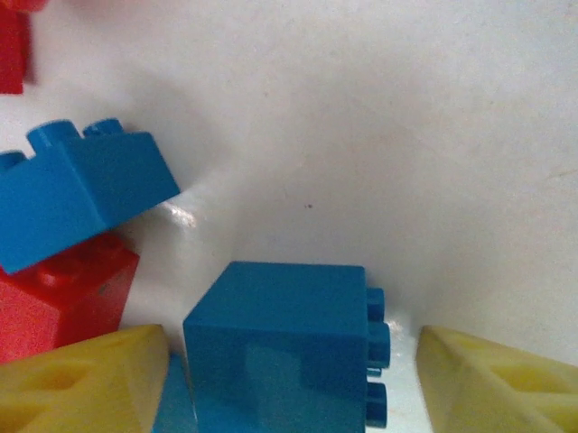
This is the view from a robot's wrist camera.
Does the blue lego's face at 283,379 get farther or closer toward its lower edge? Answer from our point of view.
Farther

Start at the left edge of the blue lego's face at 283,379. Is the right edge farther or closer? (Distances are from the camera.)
Closer

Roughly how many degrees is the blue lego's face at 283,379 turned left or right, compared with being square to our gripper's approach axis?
9° left

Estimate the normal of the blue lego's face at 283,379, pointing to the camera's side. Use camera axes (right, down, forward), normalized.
[-0.16, 0.28, -0.95]

